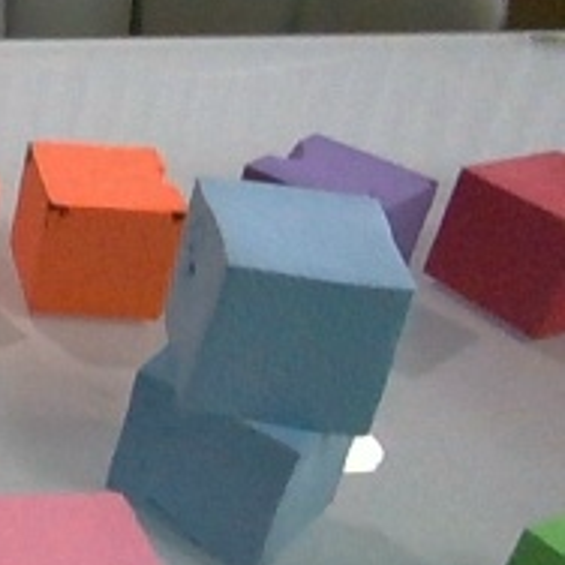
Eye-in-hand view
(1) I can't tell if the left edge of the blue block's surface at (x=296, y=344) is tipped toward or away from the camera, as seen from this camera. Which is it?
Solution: toward the camera
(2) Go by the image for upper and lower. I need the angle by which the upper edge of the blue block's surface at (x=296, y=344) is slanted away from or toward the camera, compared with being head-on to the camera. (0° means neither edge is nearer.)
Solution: 35 degrees toward the camera
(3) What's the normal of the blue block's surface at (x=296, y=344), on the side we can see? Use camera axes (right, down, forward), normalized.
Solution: (0.12, 0.53, -0.84)
